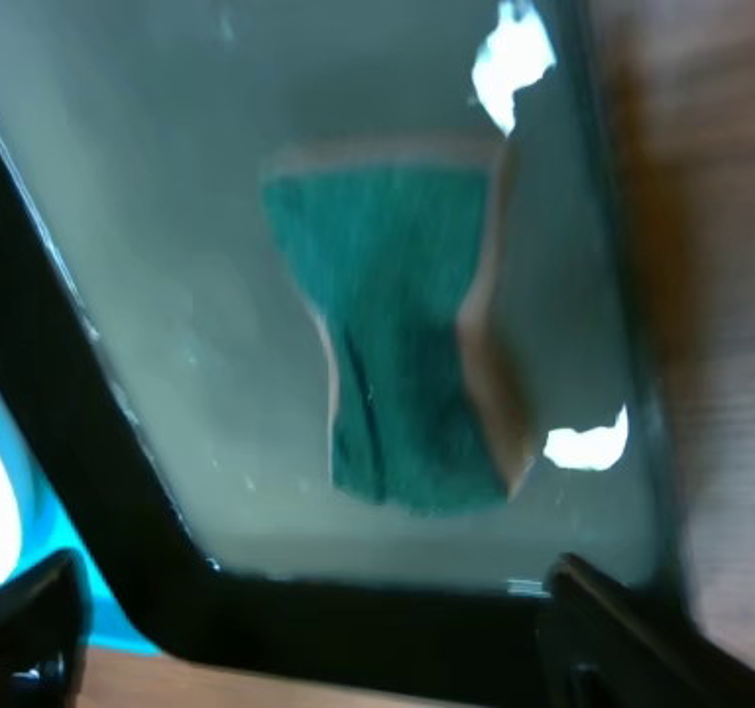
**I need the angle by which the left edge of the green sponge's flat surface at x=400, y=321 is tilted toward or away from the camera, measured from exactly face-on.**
1° away from the camera

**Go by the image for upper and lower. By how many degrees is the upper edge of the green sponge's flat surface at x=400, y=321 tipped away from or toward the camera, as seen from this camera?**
20° toward the camera

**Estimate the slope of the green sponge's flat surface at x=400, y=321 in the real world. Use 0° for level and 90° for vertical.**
16°

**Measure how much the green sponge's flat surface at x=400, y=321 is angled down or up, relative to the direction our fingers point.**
1° up

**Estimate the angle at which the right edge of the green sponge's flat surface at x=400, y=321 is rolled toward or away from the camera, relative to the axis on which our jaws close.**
7° toward the camera

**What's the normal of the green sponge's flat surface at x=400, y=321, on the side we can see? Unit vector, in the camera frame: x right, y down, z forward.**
x=-0.05, y=0.39, z=-0.92

